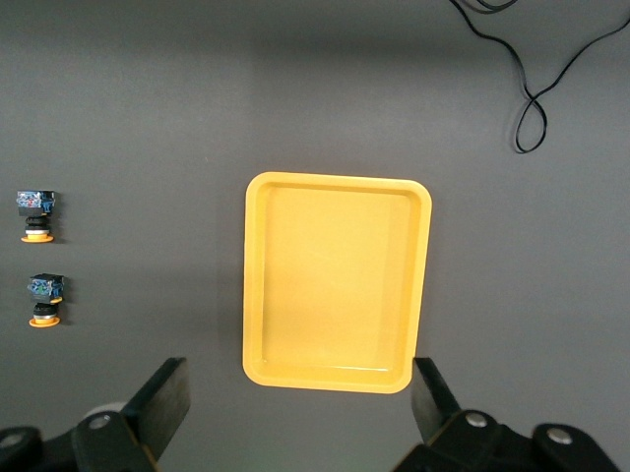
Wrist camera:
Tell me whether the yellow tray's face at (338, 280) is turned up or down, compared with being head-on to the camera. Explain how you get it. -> Normal (right, down, forward): [-0.05, 0.18, -0.98]
Result: down
